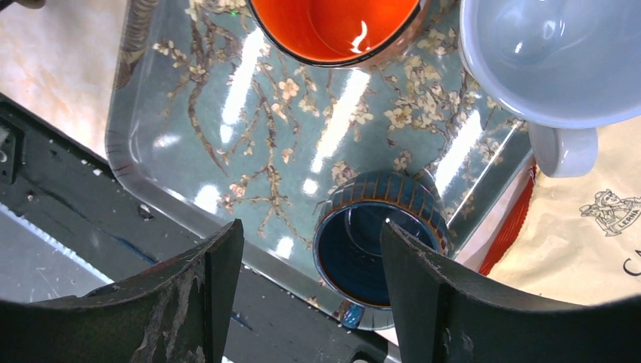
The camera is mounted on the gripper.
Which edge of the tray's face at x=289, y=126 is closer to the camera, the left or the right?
right
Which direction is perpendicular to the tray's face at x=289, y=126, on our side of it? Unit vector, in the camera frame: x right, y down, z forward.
[-0.29, 0.27, -0.92]
